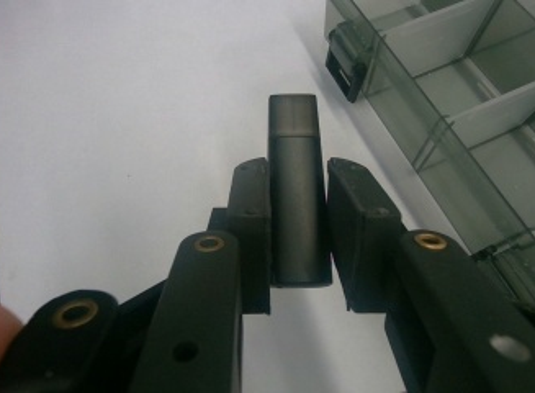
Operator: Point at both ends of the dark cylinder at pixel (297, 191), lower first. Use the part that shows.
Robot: (303, 287) and (291, 94)
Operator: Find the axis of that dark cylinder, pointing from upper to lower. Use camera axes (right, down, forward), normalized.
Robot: x=0.02, y=0.90, z=-0.43
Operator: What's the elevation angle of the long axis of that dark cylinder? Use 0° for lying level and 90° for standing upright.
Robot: 3°
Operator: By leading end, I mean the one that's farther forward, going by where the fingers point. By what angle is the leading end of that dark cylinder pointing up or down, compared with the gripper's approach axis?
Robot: Up by 46°
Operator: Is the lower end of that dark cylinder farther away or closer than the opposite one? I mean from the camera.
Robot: Closer
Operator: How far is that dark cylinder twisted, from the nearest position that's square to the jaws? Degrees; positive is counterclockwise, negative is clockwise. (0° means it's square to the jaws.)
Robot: 2
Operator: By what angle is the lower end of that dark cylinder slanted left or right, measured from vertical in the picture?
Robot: Right by 3°
